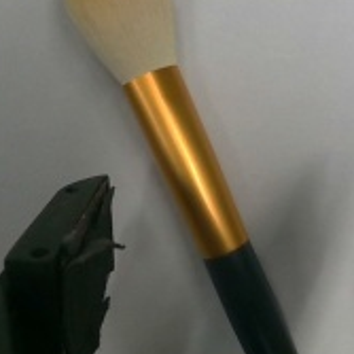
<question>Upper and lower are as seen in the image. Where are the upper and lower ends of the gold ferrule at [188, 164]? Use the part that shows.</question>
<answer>[147, 72] and [228, 253]</answer>
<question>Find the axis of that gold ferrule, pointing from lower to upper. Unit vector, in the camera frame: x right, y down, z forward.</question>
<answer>[-0.41, -0.91, -0.05]</answer>
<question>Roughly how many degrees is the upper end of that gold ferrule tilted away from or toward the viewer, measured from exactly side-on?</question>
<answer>Toward the viewer by 2 deg.</answer>
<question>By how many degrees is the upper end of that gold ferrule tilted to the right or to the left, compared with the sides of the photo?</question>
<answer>To the left by 24 deg.</answer>
